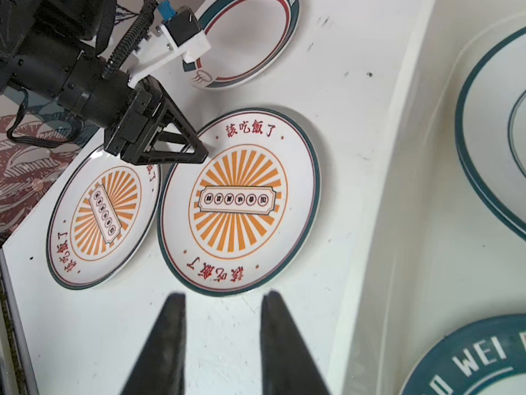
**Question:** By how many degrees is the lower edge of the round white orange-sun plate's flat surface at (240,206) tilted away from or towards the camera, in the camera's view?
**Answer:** towards the camera by 25 degrees

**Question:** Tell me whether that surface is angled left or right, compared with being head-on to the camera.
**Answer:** left

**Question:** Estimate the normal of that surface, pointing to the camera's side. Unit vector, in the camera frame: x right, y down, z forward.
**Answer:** (-0.43, -0.38, -0.82)

